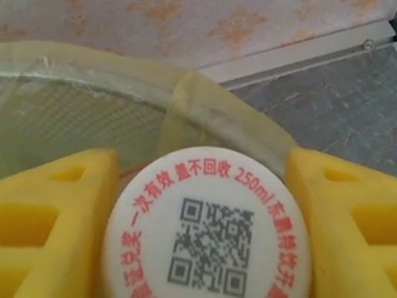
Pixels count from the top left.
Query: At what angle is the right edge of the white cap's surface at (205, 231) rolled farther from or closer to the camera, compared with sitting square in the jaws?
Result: 4 degrees farther from the camera
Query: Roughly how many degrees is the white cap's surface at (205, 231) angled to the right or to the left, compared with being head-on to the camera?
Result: 4 degrees to the right
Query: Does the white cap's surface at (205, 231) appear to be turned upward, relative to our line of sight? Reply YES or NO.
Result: YES
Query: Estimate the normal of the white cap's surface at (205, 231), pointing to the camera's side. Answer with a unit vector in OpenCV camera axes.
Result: [0.06, -0.32, -0.95]
